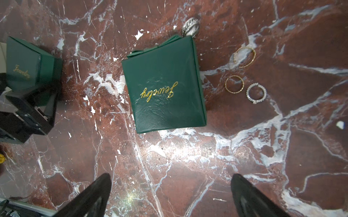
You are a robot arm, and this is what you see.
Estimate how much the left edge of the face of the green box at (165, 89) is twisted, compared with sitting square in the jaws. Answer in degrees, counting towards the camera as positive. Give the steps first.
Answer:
Normal (right, down, forward): x=-0.27, y=0.17, z=-0.95
Line between the fingertips: x=1.00, y=0.01, z=0.03
Result: -17
